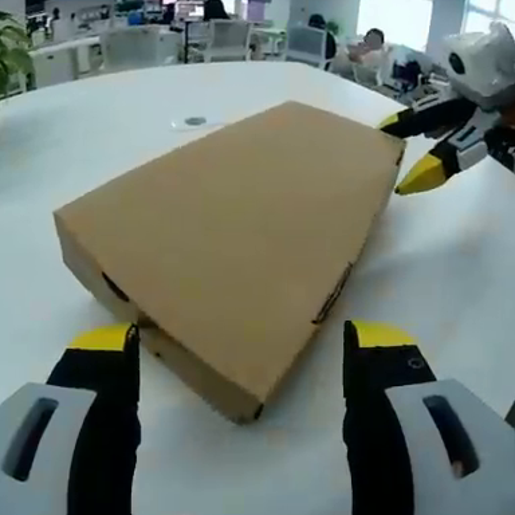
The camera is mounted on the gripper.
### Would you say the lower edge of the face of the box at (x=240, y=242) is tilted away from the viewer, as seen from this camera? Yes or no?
no

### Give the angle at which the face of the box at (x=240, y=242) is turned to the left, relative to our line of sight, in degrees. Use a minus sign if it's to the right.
-7

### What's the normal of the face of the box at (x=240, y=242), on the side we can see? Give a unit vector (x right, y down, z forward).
x=0.12, y=-0.65, z=-0.75

